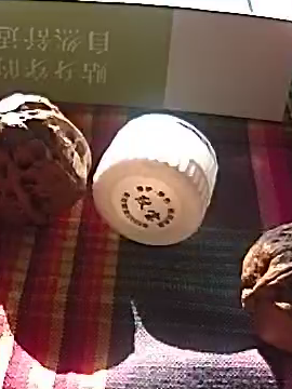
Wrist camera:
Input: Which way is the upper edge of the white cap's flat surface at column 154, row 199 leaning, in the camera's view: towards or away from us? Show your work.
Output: Normal (right, down, forward): [-0.25, 0.59, -0.76]
Result: towards
